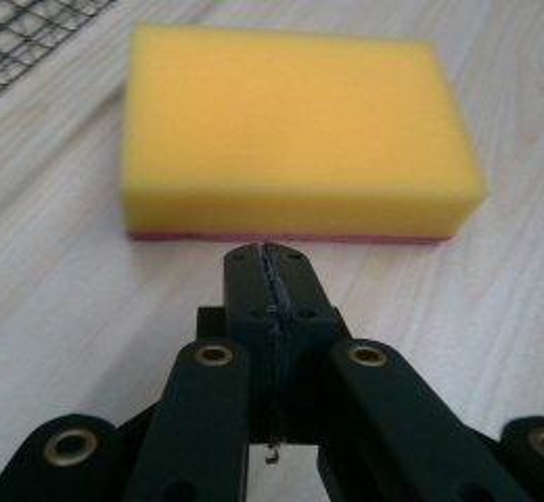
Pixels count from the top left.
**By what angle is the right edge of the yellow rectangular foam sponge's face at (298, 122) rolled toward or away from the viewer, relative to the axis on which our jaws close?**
5° away

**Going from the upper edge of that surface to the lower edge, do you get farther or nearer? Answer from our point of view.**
Nearer

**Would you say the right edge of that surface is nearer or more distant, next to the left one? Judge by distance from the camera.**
More distant

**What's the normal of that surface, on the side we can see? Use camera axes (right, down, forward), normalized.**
[0.19, -0.45, -0.87]

